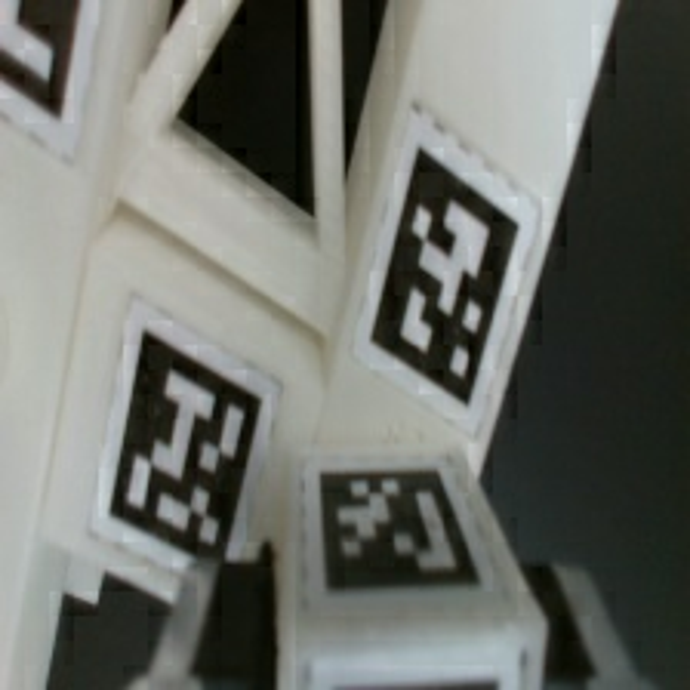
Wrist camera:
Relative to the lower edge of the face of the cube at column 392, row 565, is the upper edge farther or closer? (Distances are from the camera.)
farther

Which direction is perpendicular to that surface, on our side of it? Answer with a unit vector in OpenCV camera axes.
[0.05, -0.96, -0.27]

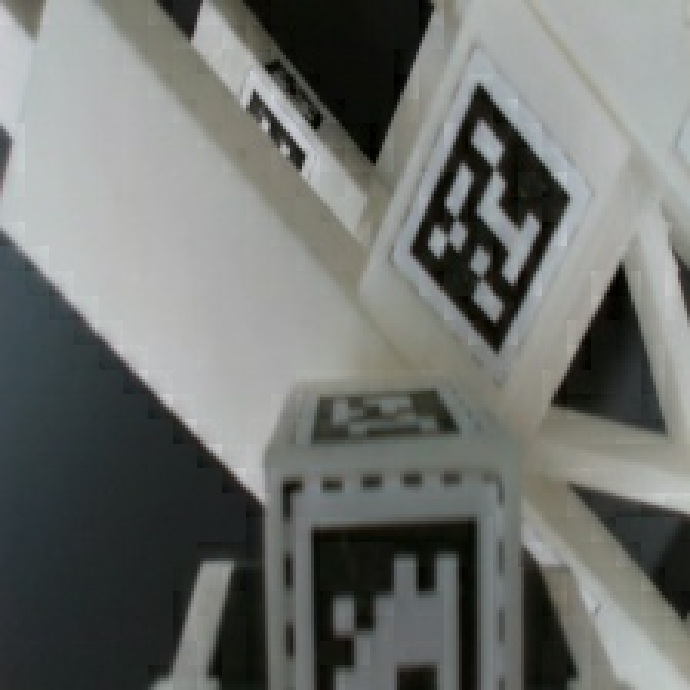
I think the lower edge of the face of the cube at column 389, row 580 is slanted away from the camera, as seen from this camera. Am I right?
yes

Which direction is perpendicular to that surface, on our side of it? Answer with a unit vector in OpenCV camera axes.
[-0.01, 0.12, -0.99]

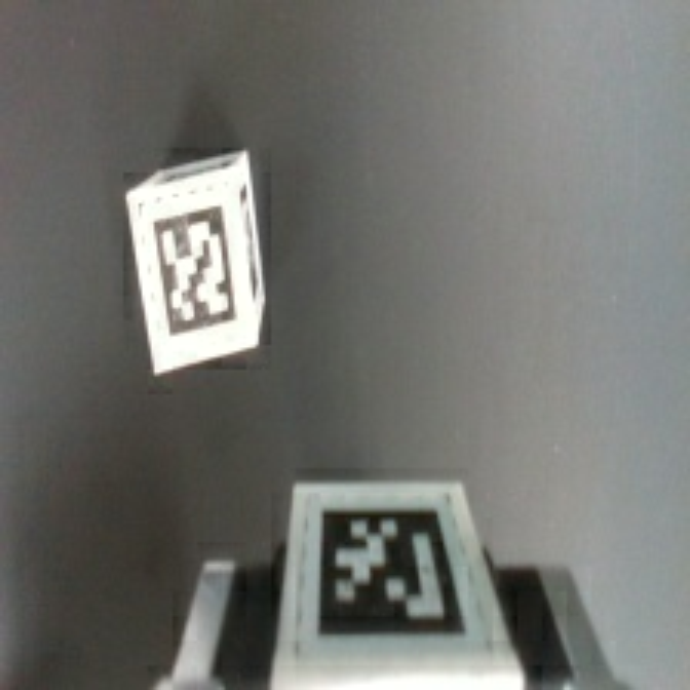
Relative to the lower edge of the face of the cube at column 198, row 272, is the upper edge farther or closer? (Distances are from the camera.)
closer

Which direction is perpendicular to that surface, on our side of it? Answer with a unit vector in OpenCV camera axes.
[0.13, 0.30, -0.94]

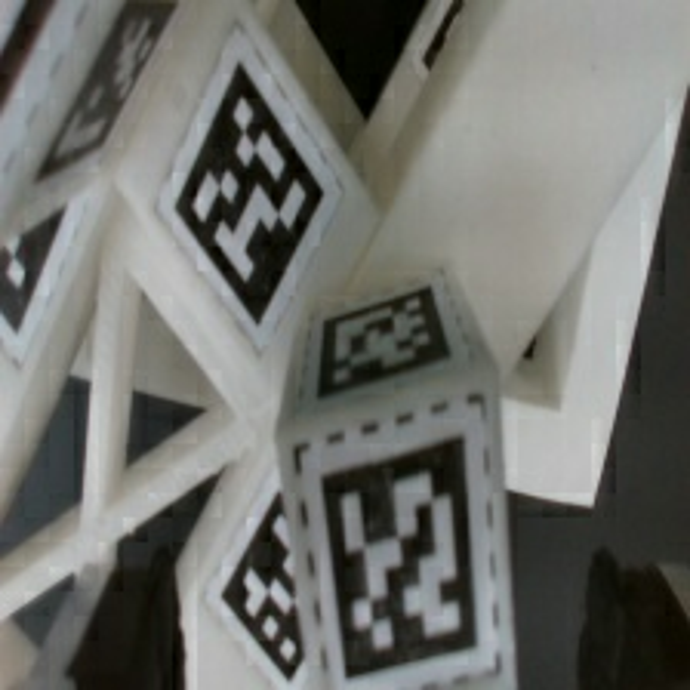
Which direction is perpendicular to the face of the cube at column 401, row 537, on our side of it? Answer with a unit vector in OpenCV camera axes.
[-0.02, 0.34, -0.94]

